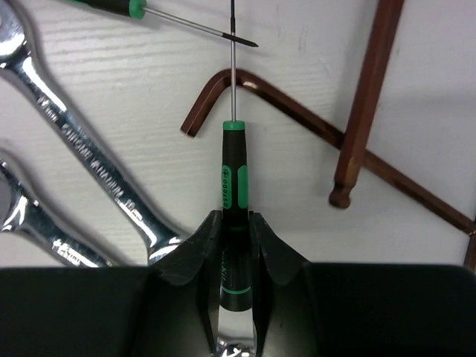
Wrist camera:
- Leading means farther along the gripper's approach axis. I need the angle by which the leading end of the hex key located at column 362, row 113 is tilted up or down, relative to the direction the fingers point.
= 52° up
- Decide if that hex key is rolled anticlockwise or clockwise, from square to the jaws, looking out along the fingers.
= clockwise
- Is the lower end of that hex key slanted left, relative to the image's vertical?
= yes
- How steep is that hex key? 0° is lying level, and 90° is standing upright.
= 4°
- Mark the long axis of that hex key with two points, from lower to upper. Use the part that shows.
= column 337, row 207 and column 392, row 0
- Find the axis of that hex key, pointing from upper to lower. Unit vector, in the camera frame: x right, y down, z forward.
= (-0.18, 0.96, 0.20)
